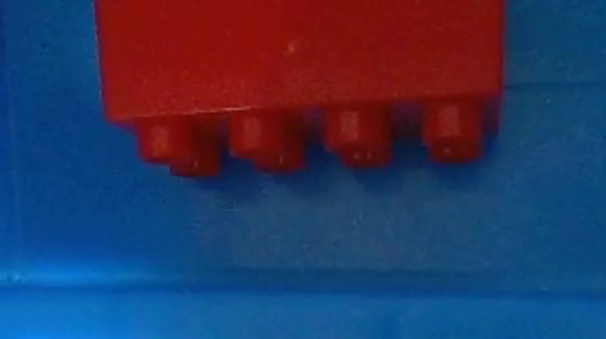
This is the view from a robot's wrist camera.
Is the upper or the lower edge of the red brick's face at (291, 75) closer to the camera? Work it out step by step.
Normal (right, down, forward): (-0.18, -0.08, -0.98)
Result: lower
